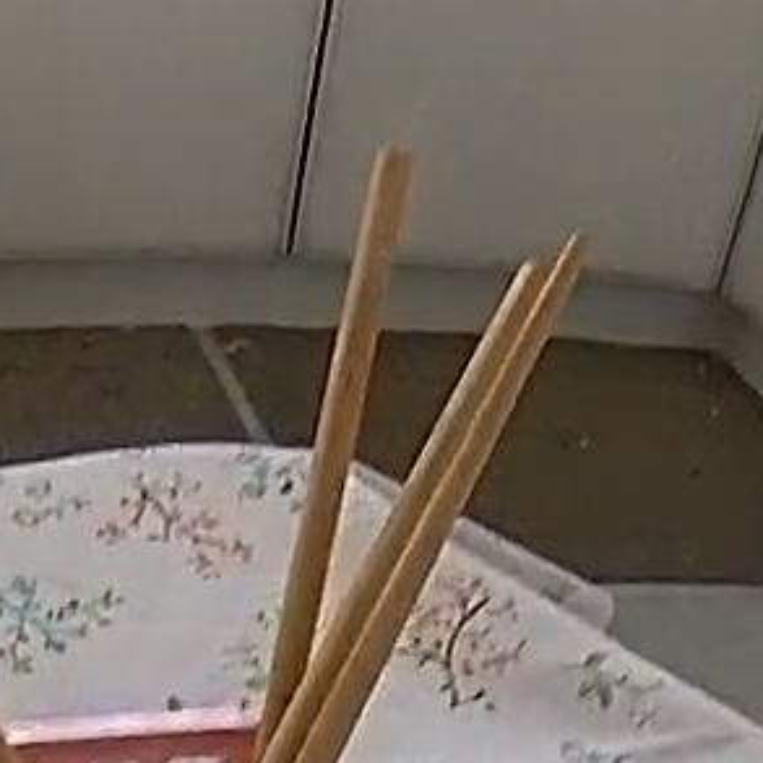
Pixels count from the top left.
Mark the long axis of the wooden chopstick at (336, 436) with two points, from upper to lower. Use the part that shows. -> (395, 146) and (278, 729)
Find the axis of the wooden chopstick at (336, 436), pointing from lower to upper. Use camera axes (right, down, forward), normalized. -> [0.19, -0.95, 0.26]
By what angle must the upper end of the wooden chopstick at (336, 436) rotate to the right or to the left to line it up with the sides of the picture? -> Turn it left by 11 deg.
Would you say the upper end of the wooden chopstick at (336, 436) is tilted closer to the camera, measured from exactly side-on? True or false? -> False.
